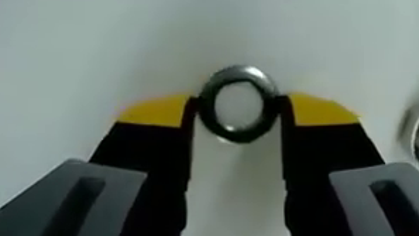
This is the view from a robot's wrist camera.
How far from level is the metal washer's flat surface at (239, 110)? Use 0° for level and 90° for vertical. 1 degree.
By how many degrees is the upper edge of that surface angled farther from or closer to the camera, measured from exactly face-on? 8 degrees closer to the camera.
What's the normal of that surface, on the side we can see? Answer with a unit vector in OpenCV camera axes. x=-0.08, y=0.16, z=-0.98
